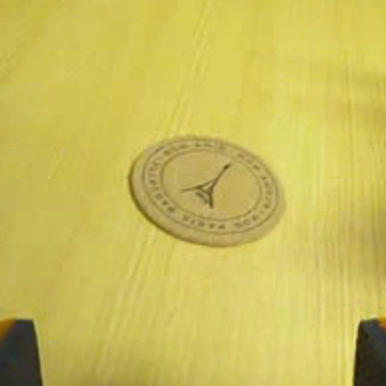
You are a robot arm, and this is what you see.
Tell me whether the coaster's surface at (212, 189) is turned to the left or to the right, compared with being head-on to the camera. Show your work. Normal (right, down, forward): [0.21, -0.62, -0.76]
Result: Right.
